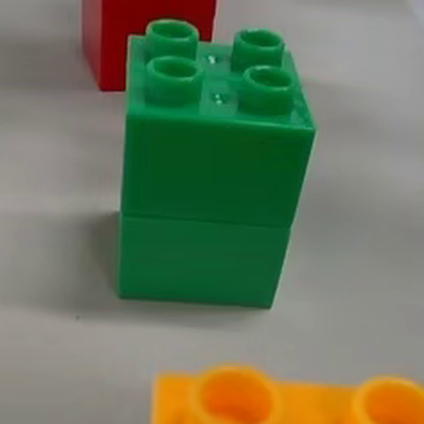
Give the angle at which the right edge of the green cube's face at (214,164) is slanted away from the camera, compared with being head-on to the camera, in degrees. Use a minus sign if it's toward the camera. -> 5
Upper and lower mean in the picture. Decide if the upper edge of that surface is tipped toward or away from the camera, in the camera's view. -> toward
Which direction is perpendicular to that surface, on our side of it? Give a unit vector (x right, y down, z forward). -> x=0.08, y=0.46, z=-0.88
